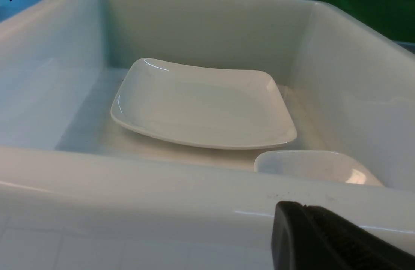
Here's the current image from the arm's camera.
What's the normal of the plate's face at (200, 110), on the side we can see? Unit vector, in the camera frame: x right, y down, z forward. x=0.16, y=-0.81, z=-0.57
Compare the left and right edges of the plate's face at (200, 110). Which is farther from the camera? the right edge
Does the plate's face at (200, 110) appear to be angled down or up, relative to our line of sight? up
